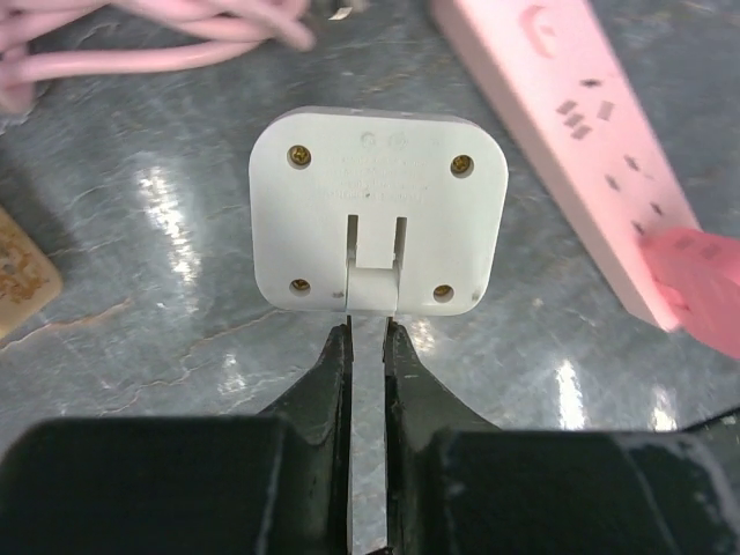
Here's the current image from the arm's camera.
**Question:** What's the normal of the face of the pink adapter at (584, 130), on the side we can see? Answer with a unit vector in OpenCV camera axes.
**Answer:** (0.25, 0.27, -0.93)

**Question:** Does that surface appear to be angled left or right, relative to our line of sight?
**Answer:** right

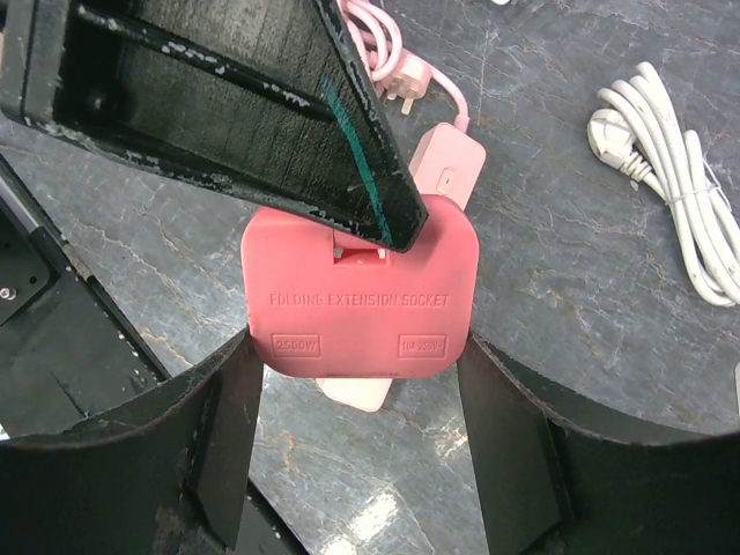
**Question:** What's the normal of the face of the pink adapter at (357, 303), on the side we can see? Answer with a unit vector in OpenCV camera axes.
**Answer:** (0.02, 0.40, -0.92)

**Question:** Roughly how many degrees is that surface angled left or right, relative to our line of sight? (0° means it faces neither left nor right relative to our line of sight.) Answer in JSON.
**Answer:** {"direction": "none", "degrees": 0}

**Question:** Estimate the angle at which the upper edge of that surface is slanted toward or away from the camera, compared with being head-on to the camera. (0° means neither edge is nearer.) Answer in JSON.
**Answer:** {"direction": "toward", "degrees": 27}

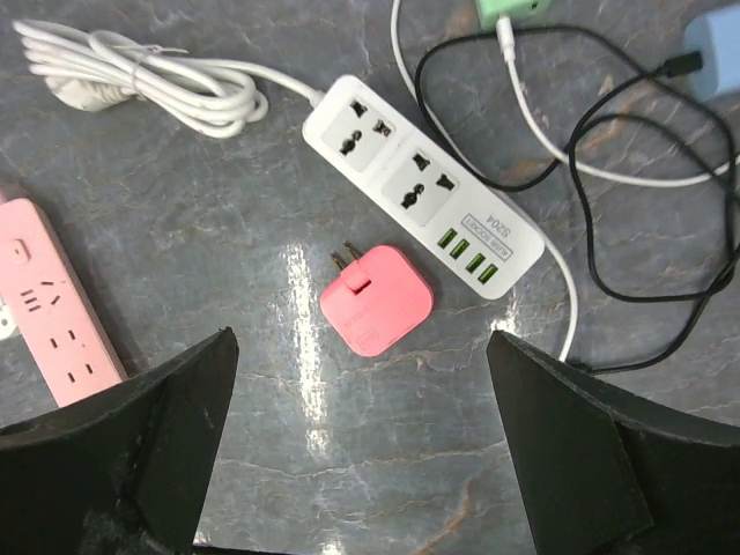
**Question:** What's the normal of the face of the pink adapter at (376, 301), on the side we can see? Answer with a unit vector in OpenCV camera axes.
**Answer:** (-0.21, 0.09, -0.97)

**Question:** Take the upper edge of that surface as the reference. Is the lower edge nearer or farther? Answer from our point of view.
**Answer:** farther

